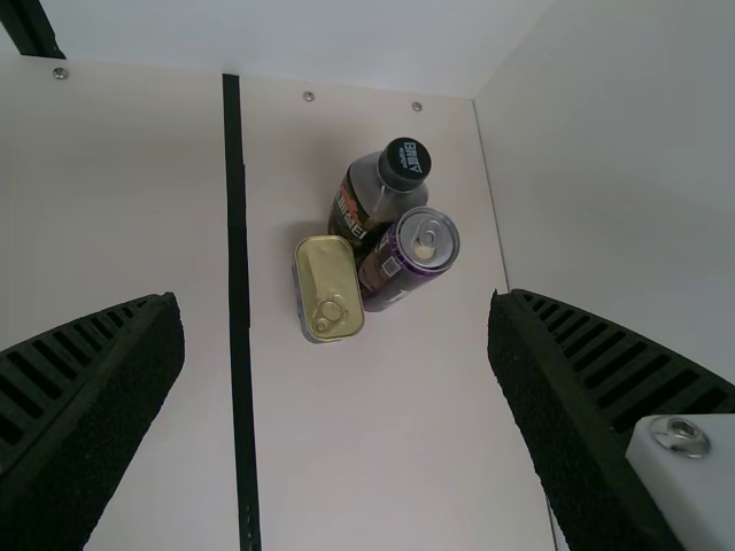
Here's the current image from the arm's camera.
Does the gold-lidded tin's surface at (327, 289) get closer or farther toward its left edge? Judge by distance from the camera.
closer

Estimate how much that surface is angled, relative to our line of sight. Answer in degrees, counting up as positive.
13

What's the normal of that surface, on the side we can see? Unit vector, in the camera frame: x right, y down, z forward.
[0.24, -0.25, -0.94]

